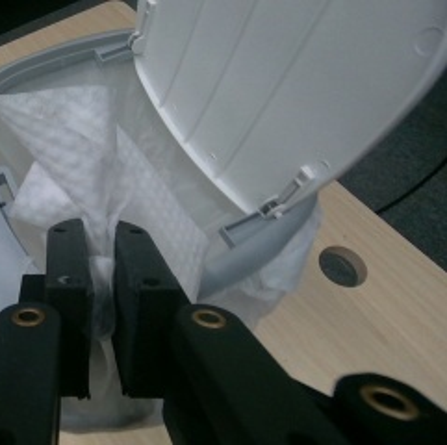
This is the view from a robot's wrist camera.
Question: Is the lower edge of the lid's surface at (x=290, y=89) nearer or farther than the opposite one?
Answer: Farther.

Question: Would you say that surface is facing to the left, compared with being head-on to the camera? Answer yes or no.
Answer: Yes.

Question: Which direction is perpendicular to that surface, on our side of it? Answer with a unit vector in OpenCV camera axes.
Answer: (-0.75, 0.27, -0.60)

